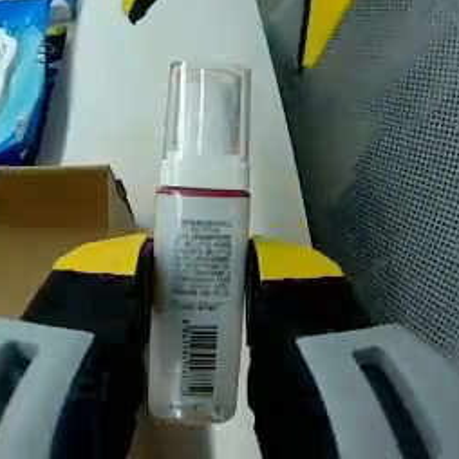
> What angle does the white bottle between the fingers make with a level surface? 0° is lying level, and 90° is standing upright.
15 degrees
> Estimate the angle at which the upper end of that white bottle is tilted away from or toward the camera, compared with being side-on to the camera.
3 degrees toward
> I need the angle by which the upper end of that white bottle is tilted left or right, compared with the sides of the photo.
4 degrees right
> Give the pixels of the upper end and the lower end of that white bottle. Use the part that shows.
column 211, row 64 and column 188, row 423
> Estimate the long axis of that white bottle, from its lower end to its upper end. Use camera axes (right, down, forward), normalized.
[0.04, -1.00, 0.01]
